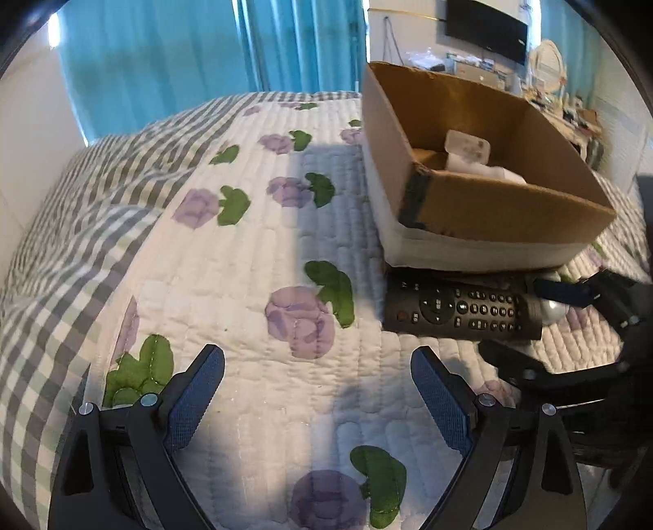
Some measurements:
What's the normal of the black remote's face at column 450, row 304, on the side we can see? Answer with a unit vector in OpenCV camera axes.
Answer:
[0.03, -0.42, -0.90]
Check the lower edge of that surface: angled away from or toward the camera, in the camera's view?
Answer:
Toward
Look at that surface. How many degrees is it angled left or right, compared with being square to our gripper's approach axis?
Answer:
1 degree left
